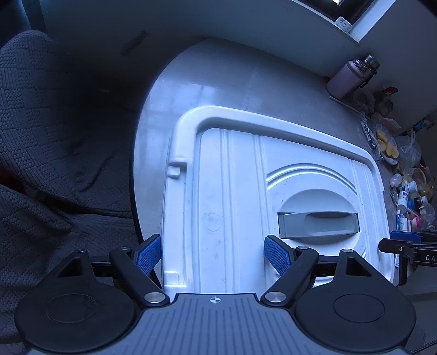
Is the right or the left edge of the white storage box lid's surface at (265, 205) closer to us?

left

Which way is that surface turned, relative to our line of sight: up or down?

up

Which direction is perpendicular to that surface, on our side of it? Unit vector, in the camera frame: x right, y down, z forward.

[0.28, -0.37, -0.88]

